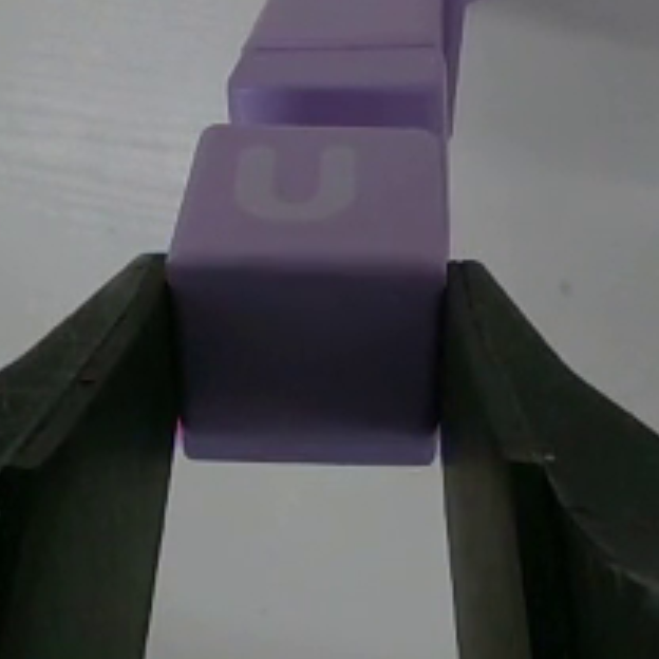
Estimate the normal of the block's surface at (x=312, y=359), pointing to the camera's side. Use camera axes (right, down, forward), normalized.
(-0.05, 0.56, -0.83)

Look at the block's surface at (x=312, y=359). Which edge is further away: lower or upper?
The lower edge

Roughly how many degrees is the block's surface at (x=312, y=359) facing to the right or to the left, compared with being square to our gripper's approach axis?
1 deg to the left

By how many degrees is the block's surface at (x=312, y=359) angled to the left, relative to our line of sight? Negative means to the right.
4

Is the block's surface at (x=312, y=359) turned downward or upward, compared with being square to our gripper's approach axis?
Upward

